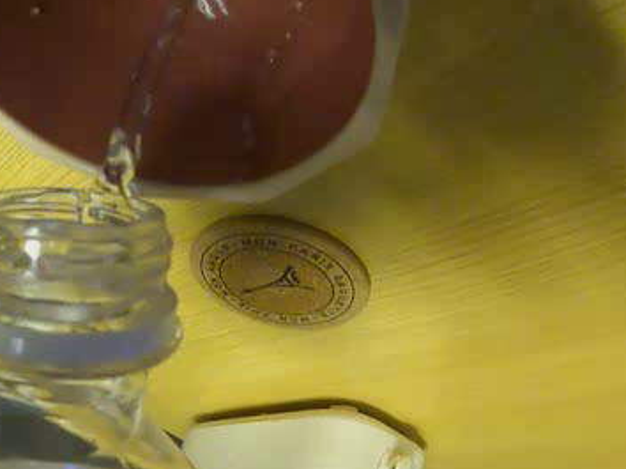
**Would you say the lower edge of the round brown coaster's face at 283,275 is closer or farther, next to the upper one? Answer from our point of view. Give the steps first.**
Normal (right, down, forward): (-0.19, 0.72, -0.66)
Result: Farther

